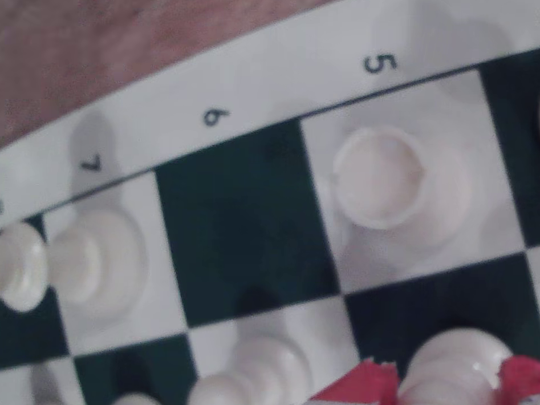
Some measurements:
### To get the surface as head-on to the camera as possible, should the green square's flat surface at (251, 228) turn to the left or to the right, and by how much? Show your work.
Normal (right, down, forward): [-0.38, -0.04, -0.92]
Result: turn it 24 degrees right

